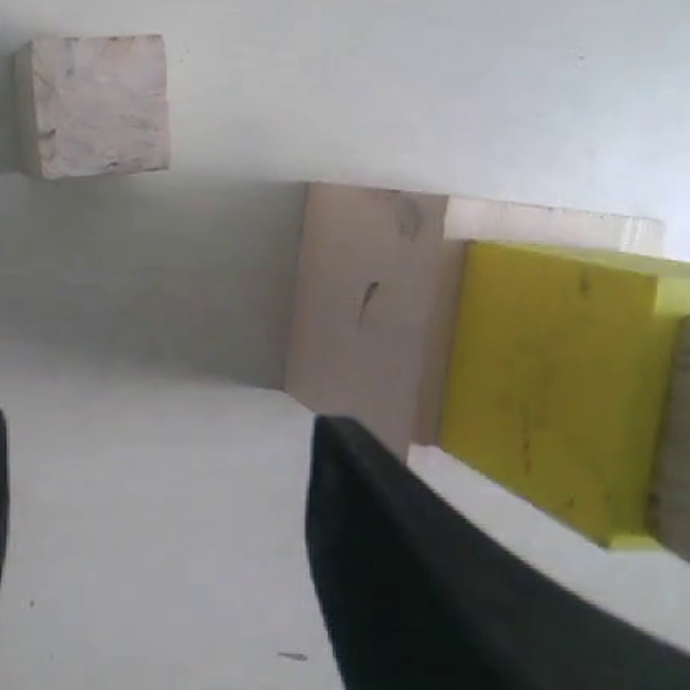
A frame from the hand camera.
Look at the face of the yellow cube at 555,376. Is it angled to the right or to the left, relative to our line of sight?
left
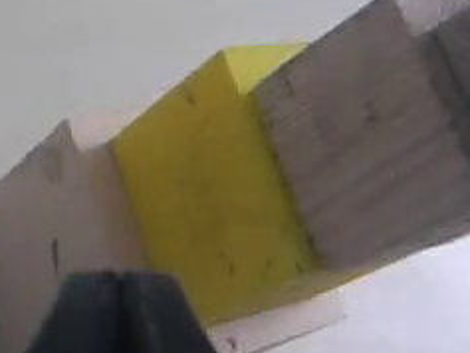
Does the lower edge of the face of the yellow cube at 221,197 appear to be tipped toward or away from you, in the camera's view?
away
